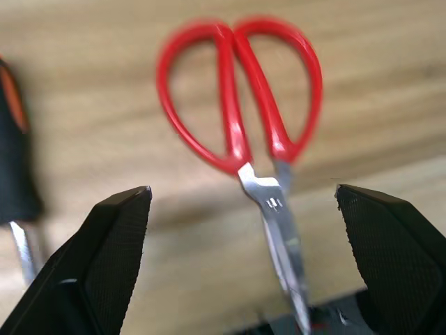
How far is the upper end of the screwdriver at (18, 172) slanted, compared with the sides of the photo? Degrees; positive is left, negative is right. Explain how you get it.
Ends: upper (4, 56); lower (31, 284)
Result: 7
